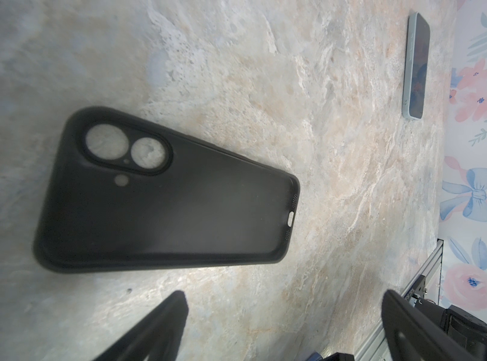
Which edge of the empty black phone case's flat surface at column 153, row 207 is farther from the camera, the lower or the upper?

the lower edge

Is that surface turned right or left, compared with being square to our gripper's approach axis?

right

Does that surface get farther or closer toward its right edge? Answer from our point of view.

farther

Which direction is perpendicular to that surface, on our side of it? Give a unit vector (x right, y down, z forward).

x=0.49, y=0.07, z=-0.87

